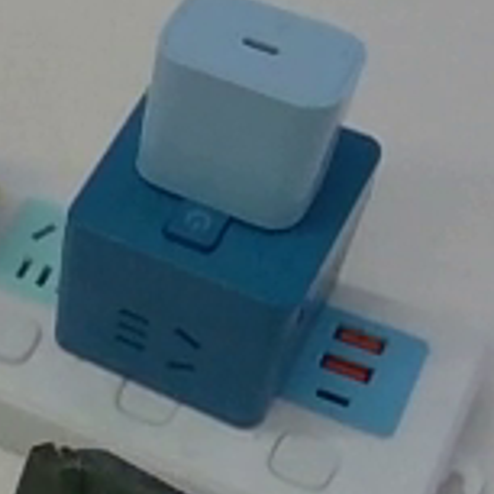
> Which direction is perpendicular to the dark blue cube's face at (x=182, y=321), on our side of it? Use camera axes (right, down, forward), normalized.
(-0.36, 0.67, -0.65)
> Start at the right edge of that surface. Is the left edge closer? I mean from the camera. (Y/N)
N
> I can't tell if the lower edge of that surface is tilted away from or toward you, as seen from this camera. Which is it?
Away from me.
